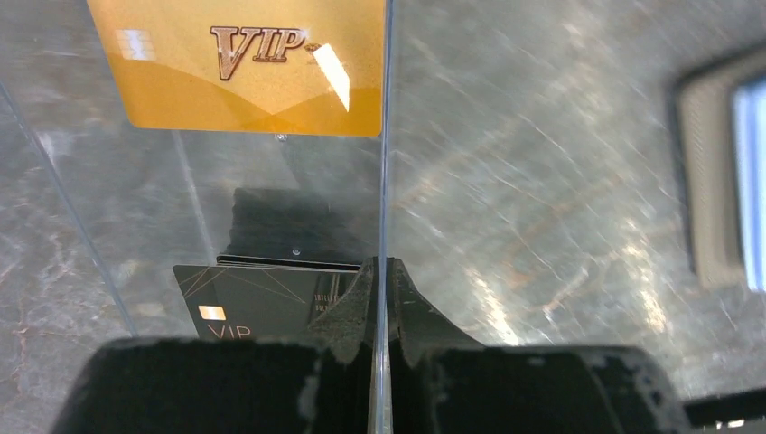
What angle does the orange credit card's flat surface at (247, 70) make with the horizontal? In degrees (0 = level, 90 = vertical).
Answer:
1 degree
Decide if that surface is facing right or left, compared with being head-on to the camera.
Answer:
left
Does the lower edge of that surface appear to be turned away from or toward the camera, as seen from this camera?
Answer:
away
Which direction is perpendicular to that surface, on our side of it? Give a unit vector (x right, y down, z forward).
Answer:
x=-0.09, y=0.54, z=-0.83
